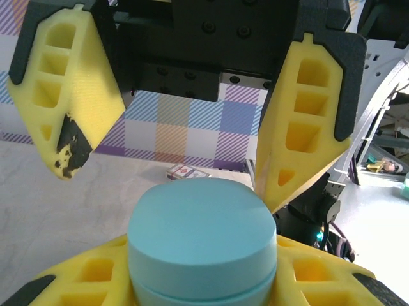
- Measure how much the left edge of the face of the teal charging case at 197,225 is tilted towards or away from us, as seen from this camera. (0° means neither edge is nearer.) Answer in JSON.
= {"direction": "none", "degrees": 0}
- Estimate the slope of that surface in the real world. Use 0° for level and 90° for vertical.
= 8°
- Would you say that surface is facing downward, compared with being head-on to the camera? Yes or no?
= No
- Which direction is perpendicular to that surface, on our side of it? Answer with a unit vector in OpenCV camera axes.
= [0.01, -0.90, -0.44]
